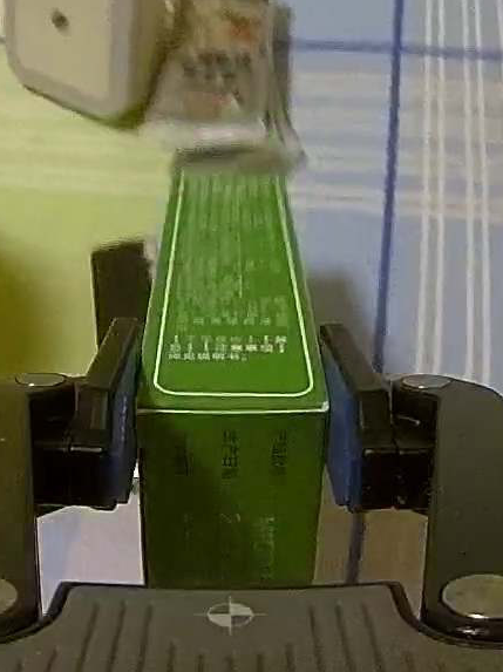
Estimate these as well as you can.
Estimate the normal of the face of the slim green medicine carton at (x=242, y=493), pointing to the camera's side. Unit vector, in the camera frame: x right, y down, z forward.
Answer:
x=0.01, y=0.51, z=-0.86
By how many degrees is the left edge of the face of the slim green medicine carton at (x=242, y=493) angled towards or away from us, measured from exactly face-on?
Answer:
0 deg.
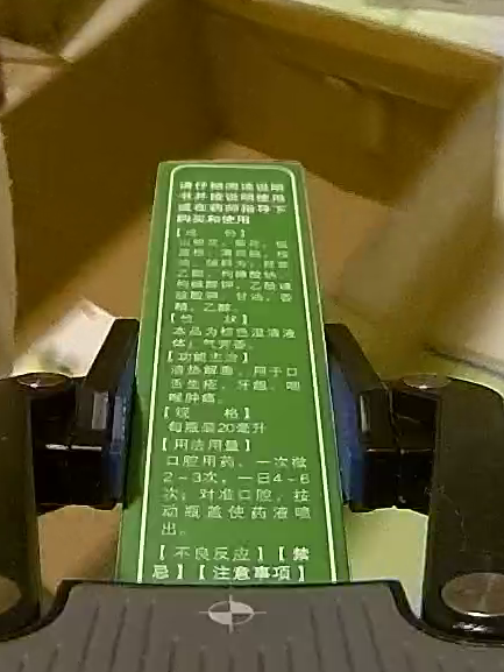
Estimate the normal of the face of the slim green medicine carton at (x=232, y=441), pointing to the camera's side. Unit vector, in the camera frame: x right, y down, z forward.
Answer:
x=-0.01, y=-0.68, z=-0.73
